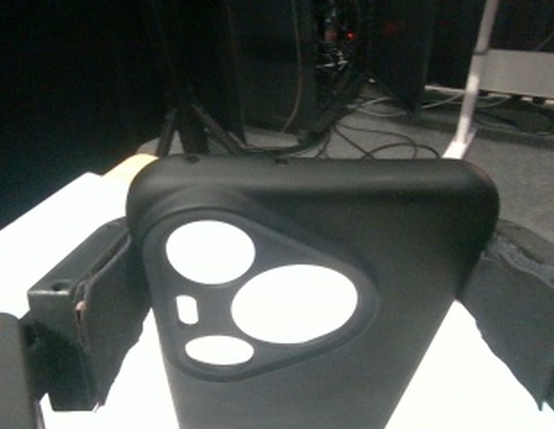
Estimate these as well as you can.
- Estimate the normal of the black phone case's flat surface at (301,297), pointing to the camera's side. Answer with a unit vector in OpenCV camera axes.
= [0.07, 0.51, -0.86]
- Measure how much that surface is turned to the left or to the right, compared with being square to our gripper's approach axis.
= 3° to the right.
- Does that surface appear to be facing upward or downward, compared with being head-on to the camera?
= Downward.
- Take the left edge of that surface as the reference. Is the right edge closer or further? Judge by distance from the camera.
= Further.
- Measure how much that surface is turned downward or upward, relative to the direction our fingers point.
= 12° downward.
